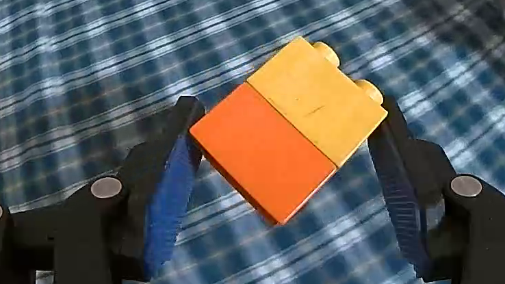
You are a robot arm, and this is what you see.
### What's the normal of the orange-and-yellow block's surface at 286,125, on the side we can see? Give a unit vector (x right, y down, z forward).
(-0.02, -0.25, -0.97)

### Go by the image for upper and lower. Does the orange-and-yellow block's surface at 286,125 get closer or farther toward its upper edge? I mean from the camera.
farther

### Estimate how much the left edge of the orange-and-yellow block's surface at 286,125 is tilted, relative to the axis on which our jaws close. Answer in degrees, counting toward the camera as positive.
3

